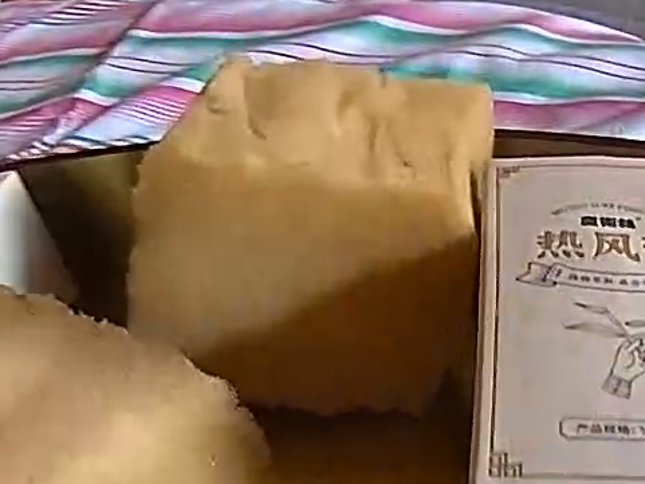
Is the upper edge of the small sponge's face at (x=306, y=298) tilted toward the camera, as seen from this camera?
Yes
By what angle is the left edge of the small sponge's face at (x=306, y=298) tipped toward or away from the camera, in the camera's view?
Away from the camera by 12°
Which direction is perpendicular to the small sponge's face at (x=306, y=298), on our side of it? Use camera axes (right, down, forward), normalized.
[-0.15, 0.54, -0.83]
